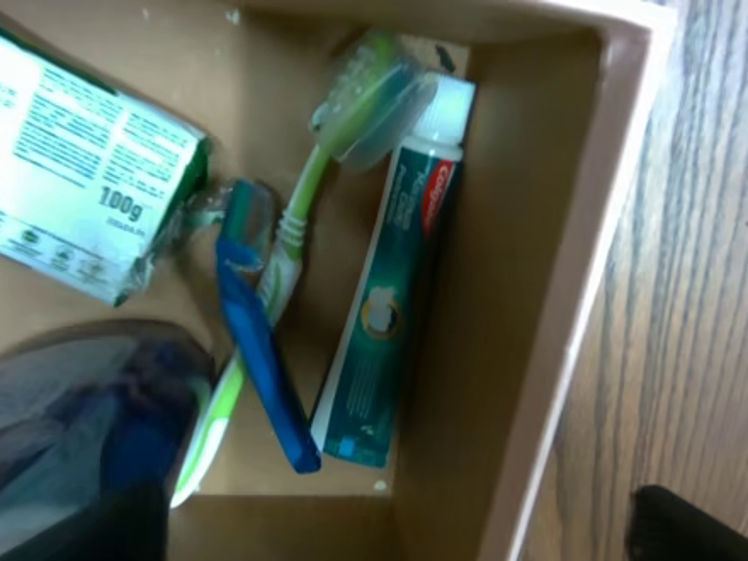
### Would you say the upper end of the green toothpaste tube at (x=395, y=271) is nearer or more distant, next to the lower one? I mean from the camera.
Nearer.

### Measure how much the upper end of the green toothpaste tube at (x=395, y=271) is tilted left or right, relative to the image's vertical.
16 degrees right.

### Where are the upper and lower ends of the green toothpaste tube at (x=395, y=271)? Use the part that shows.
(x=449, y=77) and (x=342, y=458)

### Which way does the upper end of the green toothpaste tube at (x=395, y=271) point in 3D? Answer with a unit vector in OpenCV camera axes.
x=0.24, y=-0.90, z=-0.37

